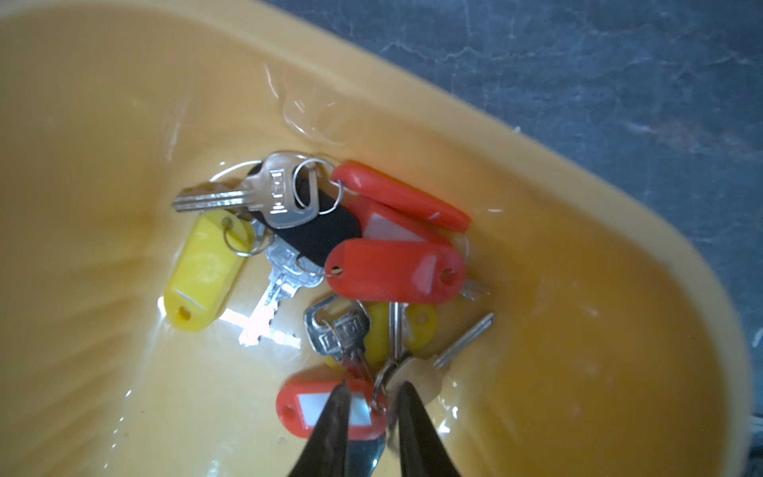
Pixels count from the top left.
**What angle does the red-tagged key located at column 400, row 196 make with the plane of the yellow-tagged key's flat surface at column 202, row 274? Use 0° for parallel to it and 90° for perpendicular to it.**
0°

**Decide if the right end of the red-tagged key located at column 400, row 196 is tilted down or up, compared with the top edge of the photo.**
Down

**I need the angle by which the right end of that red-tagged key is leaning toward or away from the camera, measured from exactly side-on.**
Away by 11°

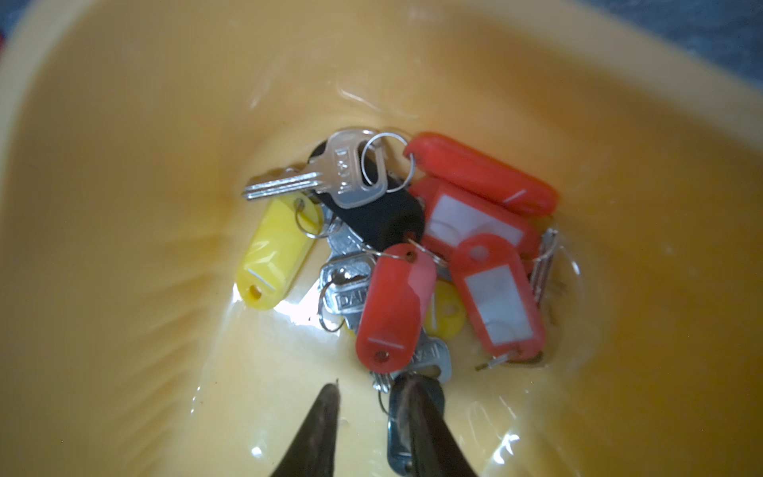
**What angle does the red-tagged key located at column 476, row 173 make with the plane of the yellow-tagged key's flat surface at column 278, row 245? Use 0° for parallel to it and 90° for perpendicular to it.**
0°

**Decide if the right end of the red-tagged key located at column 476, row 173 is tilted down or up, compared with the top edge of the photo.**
Down

